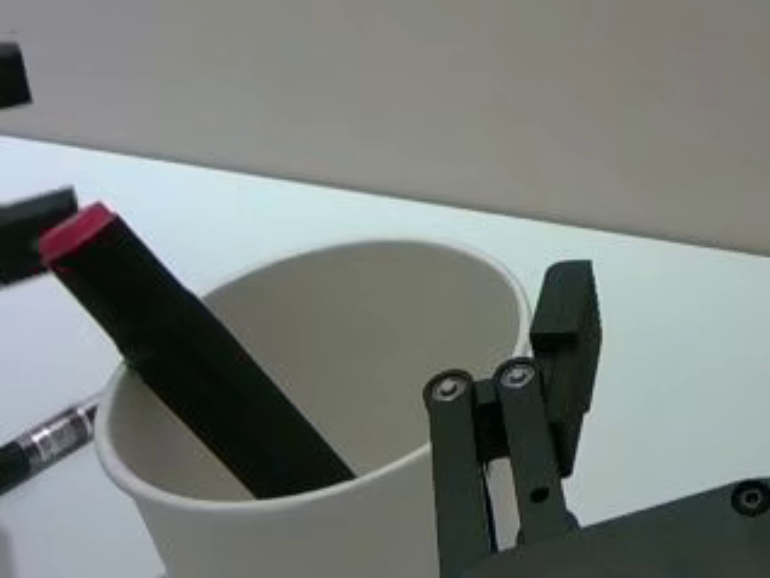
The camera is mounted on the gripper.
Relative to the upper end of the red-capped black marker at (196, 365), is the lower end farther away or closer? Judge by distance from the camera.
Farther away.
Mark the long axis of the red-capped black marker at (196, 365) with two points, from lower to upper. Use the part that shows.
(319, 508) and (69, 219)
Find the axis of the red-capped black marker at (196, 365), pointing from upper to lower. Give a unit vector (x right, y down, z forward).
(0.58, 0.76, 0.30)
